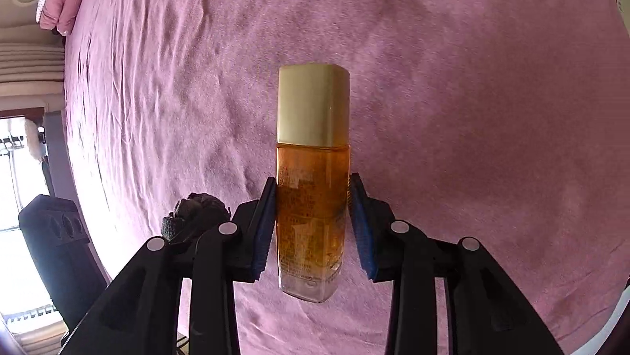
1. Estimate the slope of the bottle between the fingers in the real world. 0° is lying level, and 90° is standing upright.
4°.
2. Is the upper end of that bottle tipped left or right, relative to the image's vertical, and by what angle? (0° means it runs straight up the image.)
0°.
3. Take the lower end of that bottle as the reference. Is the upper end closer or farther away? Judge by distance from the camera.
Closer.
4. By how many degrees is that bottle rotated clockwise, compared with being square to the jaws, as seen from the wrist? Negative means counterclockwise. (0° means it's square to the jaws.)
0
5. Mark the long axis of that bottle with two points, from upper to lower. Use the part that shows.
<311, 63> and <310, 302>
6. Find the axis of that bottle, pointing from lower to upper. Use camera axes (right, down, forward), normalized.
(0.01, -0.97, -0.24)
